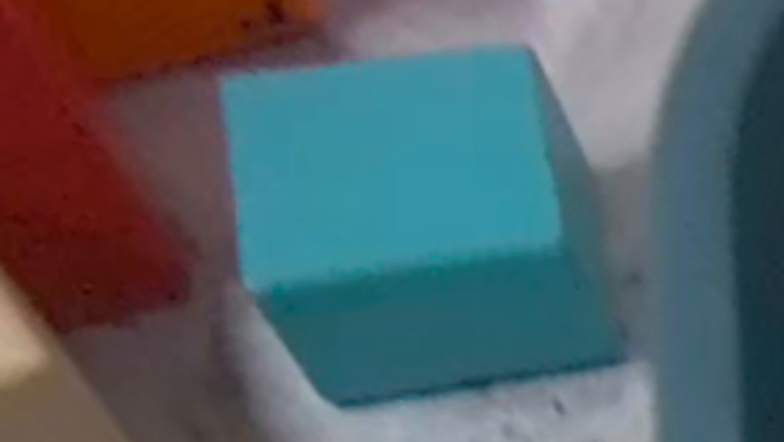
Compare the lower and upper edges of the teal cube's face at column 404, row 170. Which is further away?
upper
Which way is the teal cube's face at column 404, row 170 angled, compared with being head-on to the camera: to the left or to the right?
left
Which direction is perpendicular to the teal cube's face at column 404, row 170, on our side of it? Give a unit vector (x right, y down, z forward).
[-0.36, -0.72, -0.59]
